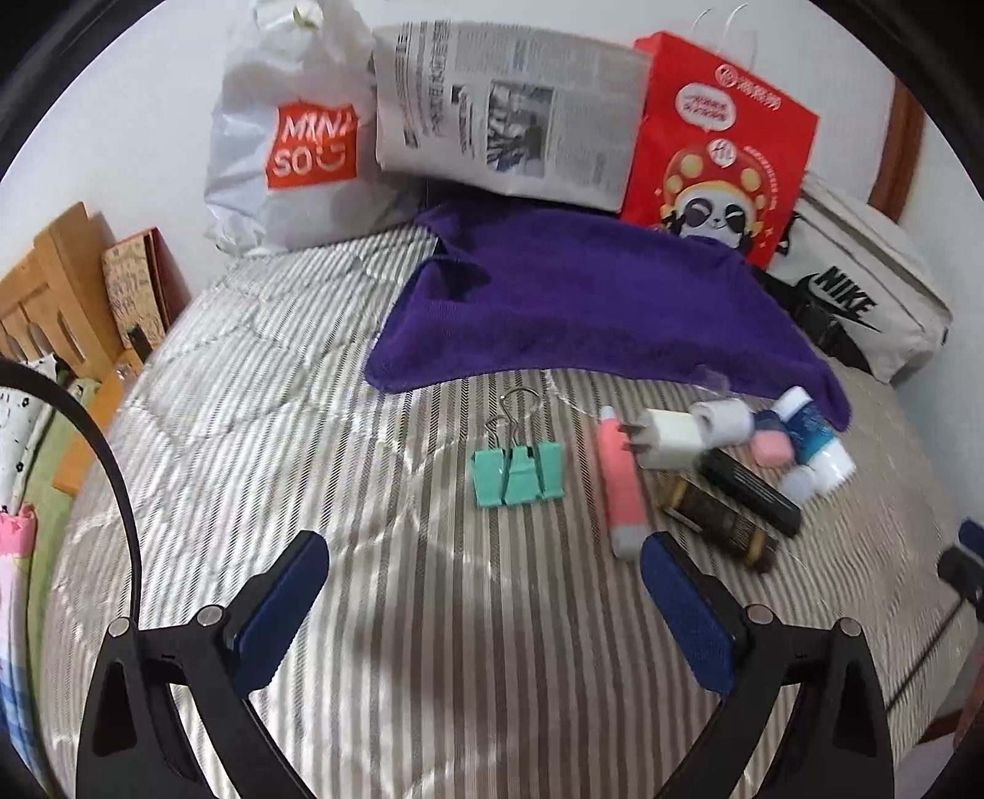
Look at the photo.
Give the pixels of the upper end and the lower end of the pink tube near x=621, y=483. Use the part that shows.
x=602, y=407 and x=636, y=559
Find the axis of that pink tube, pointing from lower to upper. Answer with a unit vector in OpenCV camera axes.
[-0.02, -0.73, 0.69]
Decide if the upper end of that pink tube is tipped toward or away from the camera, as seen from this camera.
Away.
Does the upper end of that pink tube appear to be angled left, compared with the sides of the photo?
Yep.
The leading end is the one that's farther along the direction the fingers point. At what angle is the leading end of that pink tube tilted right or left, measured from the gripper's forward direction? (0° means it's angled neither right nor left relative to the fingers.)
0 degrees.
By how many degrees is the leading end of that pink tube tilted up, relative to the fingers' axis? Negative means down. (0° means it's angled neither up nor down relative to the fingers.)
35
